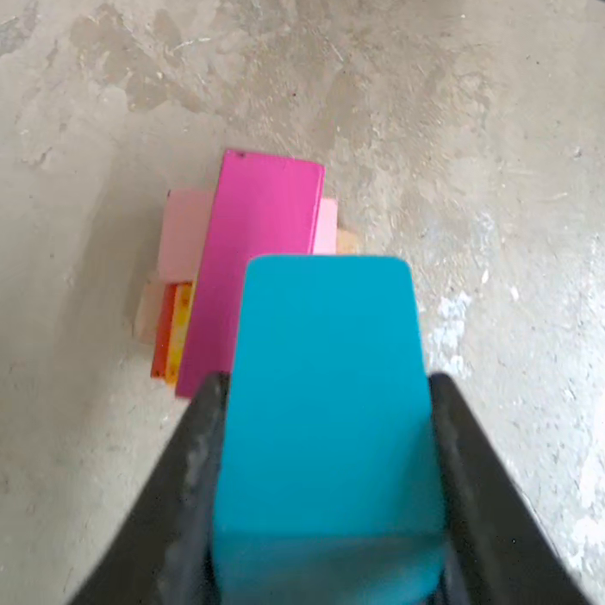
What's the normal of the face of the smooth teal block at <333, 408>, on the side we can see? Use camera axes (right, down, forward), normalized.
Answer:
x=0.00, y=-0.60, z=-0.80
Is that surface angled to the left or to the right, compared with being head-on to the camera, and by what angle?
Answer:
2 degrees right
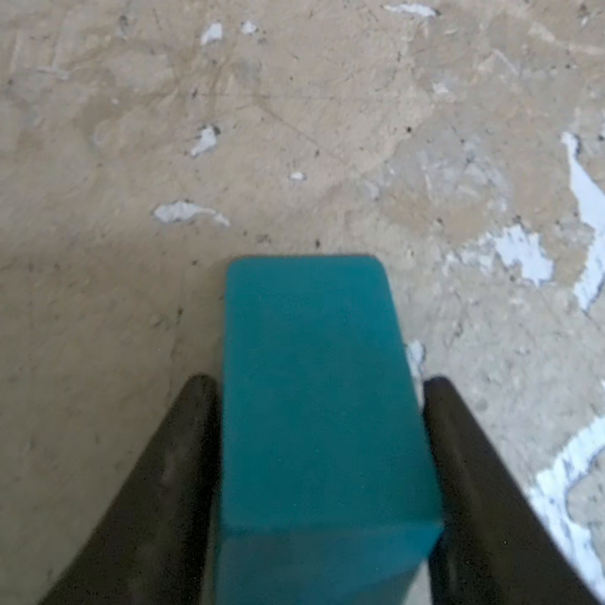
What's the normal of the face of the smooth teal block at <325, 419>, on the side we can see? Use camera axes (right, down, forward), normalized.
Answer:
x=0.09, y=-0.51, z=-0.85
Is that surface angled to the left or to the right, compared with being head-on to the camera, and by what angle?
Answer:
7 degrees right
